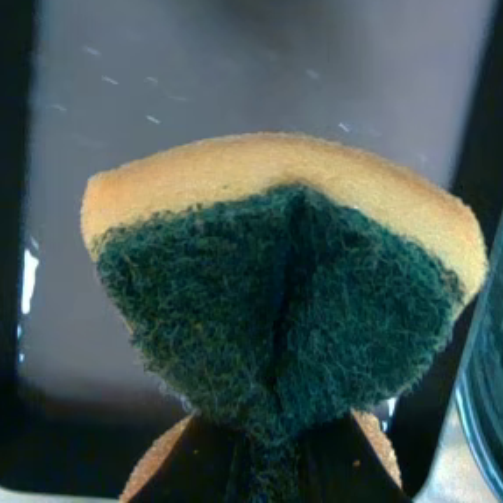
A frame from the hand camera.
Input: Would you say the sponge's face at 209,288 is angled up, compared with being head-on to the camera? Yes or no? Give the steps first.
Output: Normal (right, down, forward): [0.03, 0.20, -0.98]
Result: no
